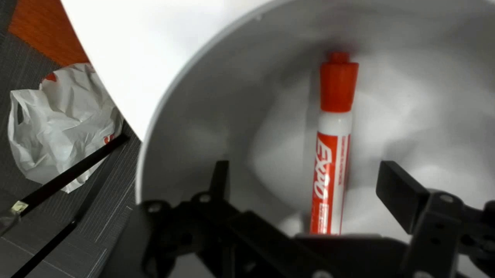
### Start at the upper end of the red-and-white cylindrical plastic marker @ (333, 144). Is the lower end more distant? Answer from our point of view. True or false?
true

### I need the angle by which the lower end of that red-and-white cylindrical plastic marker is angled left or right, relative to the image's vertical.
left by 6°

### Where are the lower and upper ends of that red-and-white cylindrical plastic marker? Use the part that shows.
(323, 235) and (342, 52)

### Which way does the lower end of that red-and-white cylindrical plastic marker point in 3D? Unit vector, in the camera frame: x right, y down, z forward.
(-0.01, 0.96, 0.29)

